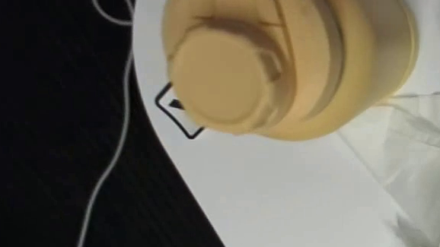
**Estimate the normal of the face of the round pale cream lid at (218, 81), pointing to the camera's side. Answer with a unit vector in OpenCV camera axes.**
x=-0.38, y=0.15, z=-0.91

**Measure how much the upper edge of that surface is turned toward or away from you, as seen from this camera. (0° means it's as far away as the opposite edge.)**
Toward by 6°.

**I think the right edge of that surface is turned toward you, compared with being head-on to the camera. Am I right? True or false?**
True.

